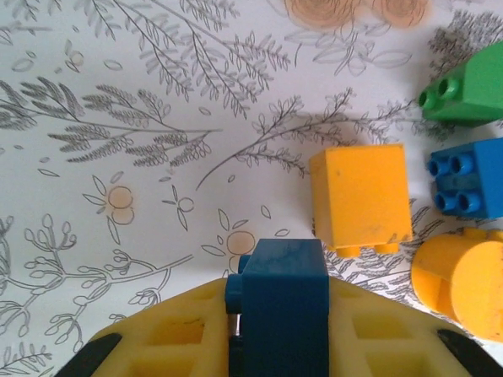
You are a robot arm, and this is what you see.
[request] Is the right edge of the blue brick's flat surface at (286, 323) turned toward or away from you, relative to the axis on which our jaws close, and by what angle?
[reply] Toward by 2°
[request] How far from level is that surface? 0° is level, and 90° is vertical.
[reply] 9°
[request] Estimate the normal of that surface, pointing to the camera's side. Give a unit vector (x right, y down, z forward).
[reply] x=-0.12, y=0.04, z=-0.99
